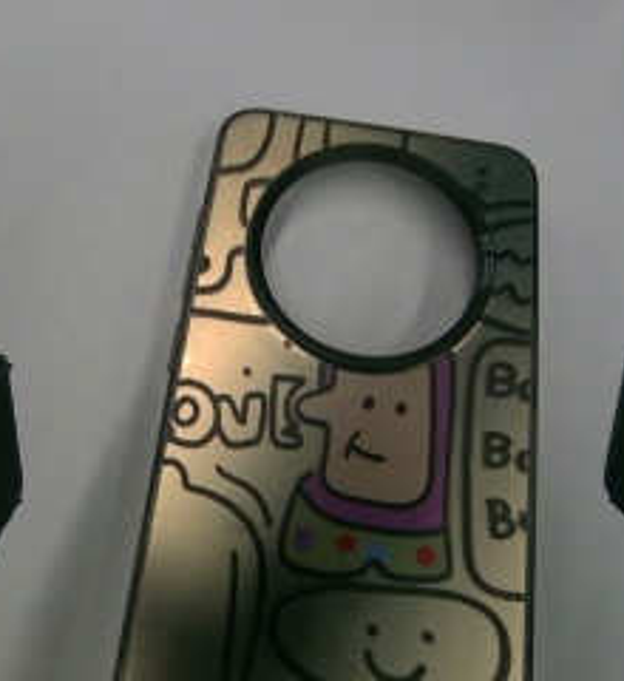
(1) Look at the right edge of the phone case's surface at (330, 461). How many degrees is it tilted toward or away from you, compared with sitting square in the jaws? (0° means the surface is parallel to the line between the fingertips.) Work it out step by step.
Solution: Normal (right, down, forward): [0.11, -0.28, -0.95]
Line between the fingertips: [0.99, 0.00, 0.10]
Result: 1° away
